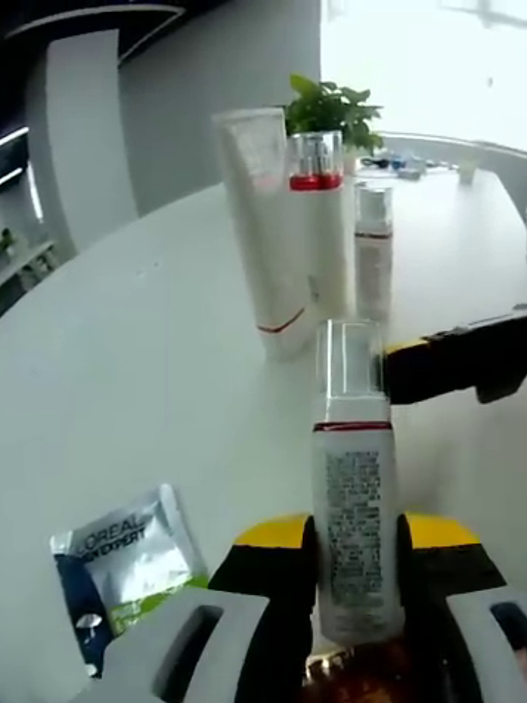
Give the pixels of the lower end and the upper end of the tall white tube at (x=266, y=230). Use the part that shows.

(x=294, y=355) and (x=245, y=108)

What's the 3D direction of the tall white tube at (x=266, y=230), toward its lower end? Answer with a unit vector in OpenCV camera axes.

x=0.25, y=0.74, z=0.62

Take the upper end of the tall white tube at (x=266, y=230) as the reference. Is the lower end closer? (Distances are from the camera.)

no

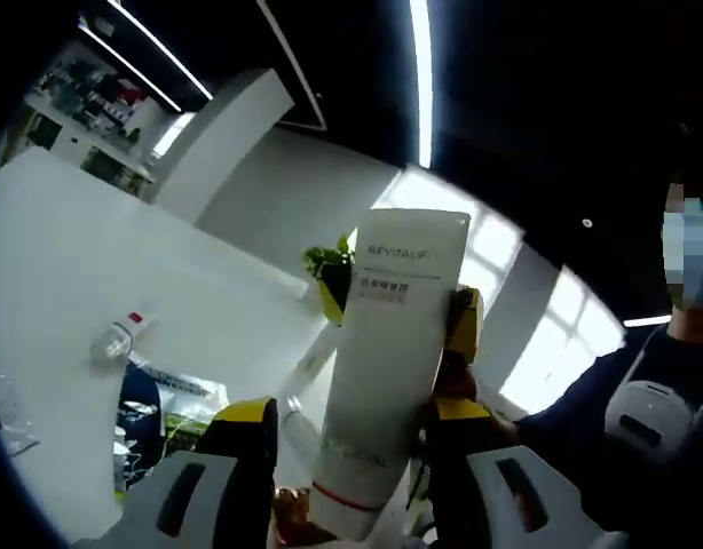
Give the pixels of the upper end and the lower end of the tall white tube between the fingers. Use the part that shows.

(x=415, y=204) and (x=333, y=534)

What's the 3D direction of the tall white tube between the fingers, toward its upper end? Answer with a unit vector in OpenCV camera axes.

x=0.21, y=-0.97, z=0.15

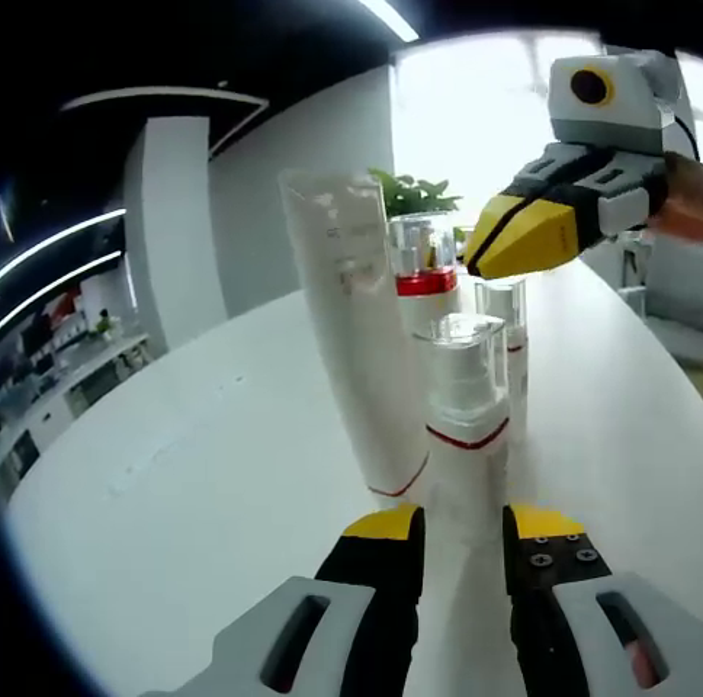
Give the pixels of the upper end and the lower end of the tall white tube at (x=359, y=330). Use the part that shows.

(x=332, y=160) and (x=406, y=497)

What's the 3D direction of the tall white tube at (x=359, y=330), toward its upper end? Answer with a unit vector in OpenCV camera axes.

x=-0.24, y=-0.93, z=-0.26

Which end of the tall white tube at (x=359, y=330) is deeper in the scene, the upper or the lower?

lower

